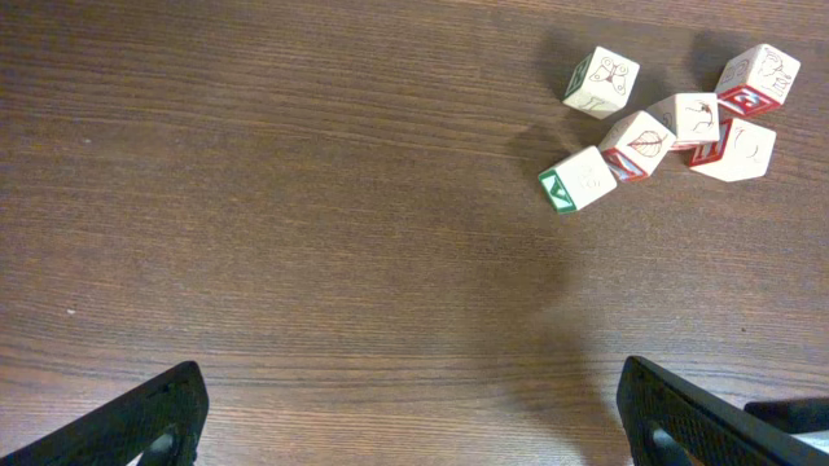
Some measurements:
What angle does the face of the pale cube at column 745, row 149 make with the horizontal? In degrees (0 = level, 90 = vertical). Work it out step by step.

Normal (right, down, forward): (0.07, -0.03, -1.00)
Up: (0.08, -0.04, -1.00)
Result: 1°.

